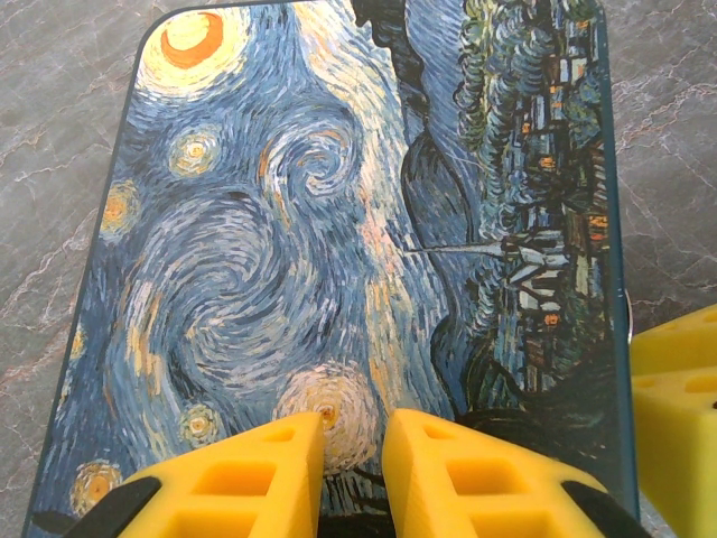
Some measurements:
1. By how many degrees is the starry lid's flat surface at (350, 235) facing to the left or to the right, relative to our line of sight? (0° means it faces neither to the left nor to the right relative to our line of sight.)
12 degrees left
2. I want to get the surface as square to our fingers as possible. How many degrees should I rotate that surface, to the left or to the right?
Turn it 13 degrees right
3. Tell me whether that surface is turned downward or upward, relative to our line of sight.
Up
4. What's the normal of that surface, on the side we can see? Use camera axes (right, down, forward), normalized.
x=-0.19, y=-0.26, z=-0.95
